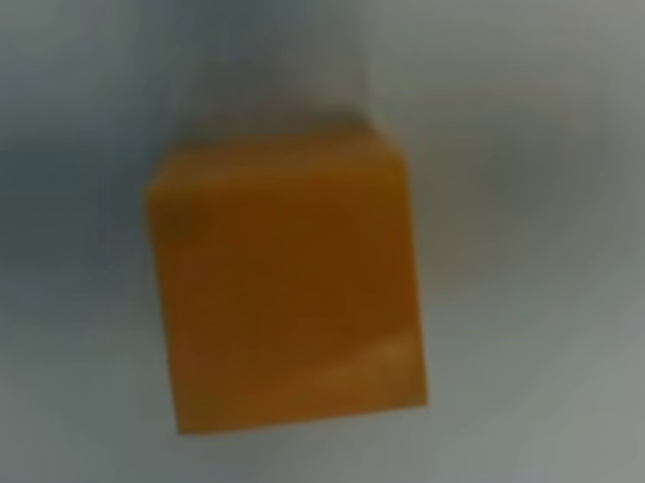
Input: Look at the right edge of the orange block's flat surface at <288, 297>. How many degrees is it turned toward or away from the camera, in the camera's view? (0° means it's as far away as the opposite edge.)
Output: 2 deg away.
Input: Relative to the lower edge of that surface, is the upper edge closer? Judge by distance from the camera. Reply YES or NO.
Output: YES
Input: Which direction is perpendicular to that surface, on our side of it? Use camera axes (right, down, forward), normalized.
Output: [0.06, 0.22, -0.97]
